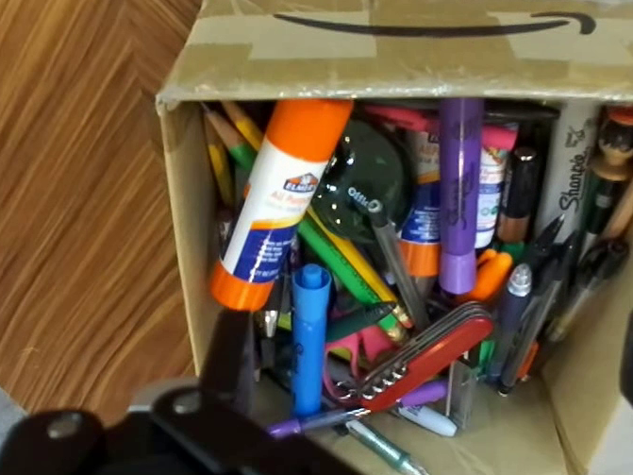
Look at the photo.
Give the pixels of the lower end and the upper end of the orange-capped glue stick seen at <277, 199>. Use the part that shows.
<233, 310> and <322, 87>

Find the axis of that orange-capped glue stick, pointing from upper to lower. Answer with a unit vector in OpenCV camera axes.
[-0.36, 0.80, 0.48]

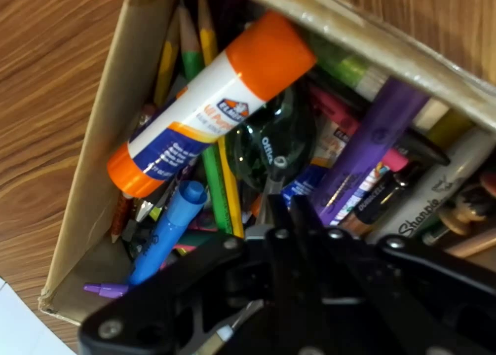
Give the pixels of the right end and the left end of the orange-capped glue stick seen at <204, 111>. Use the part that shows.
<297, 31> and <116, 186>

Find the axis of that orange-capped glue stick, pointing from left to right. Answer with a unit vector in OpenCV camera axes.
[0.76, -0.53, -0.37]

